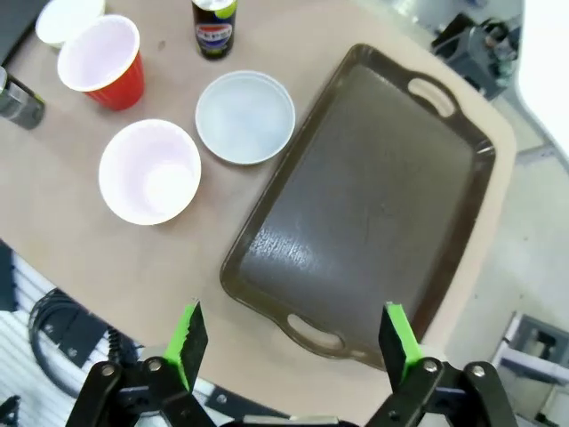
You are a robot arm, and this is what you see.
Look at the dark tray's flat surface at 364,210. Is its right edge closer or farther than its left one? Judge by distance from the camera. farther
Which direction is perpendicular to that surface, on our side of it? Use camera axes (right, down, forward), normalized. (0.14, -0.05, -0.99)
